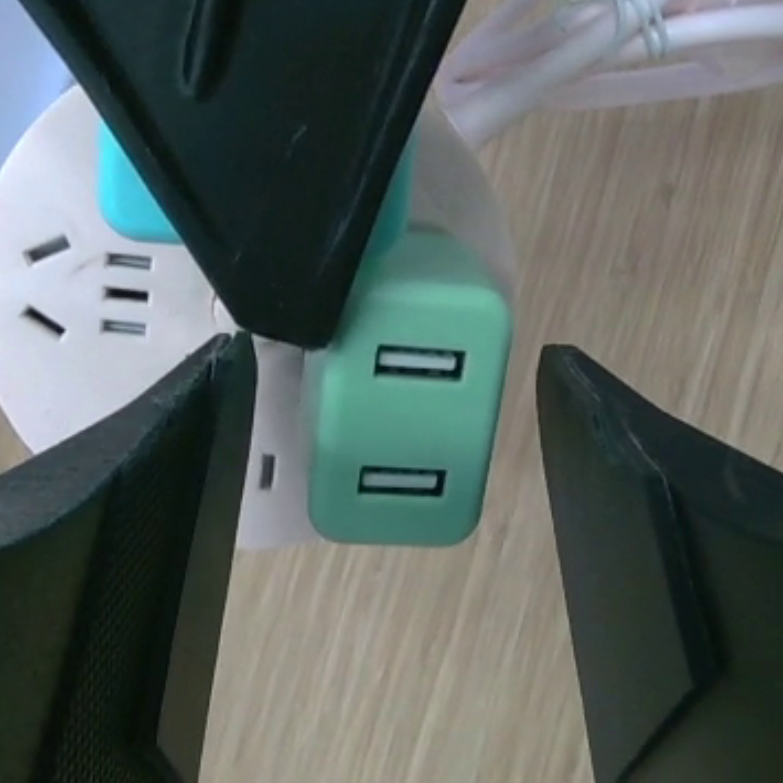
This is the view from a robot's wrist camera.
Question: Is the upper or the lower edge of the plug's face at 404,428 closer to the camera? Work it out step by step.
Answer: Normal (right, down, forward): [0.02, 0.36, -0.93]
Result: Upper.

